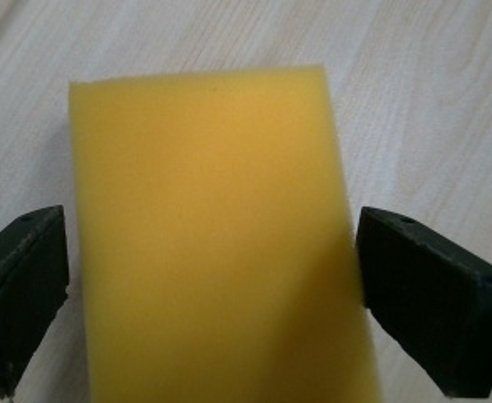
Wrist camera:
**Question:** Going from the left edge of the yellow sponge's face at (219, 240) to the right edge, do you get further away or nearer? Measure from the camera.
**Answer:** further away

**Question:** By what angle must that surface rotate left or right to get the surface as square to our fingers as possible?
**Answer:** turn it 5 deg left

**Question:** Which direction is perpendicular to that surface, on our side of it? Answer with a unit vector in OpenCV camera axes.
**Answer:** [0.27, -0.11, -0.96]

